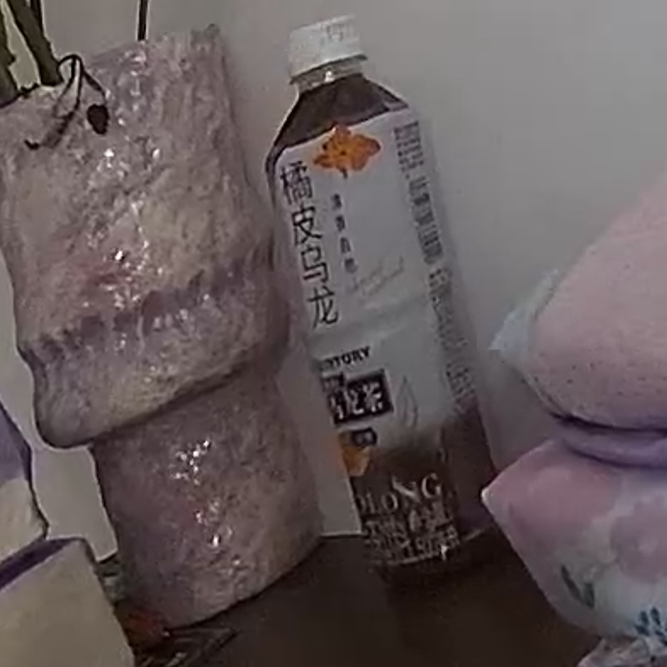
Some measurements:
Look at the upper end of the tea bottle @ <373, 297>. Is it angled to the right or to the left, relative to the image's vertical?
Left
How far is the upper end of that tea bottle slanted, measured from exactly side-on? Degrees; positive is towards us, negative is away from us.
5
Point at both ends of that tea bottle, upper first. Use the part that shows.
<337, 18> and <437, 572>
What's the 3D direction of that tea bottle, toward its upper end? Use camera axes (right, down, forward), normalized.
(-0.25, -0.96, -0.10)
